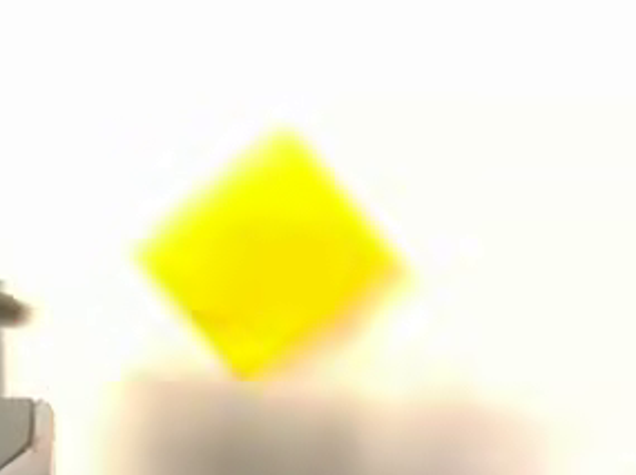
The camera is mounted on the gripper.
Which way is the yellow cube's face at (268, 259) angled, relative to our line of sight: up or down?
down
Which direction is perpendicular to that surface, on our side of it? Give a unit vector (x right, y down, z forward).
[0.08, 0.19, -0.98]
